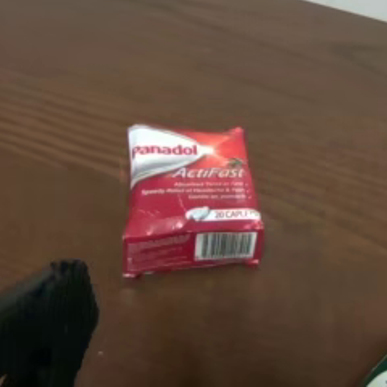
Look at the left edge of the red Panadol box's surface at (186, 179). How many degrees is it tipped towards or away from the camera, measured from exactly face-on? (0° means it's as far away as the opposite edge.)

Towards the camera by 6°.

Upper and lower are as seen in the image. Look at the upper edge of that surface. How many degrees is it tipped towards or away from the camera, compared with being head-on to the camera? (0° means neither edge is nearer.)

Away from the camera by 47°.

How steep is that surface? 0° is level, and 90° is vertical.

1°.

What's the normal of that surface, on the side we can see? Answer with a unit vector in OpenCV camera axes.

x=0.07, y=-0.71, z=-0.70

